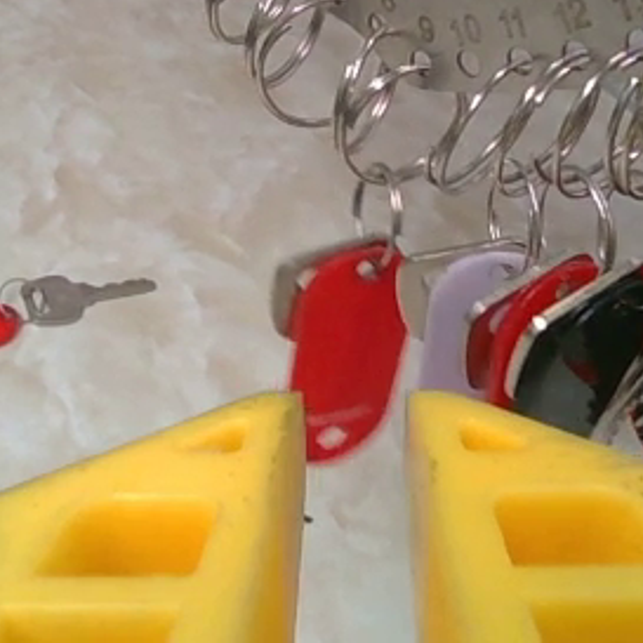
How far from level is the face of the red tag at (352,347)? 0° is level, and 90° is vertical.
78°
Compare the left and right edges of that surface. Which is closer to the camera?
left
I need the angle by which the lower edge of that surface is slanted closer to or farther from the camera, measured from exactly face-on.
39° farther
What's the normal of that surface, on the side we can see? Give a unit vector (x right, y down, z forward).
(0.29, 0.58, -0.76)
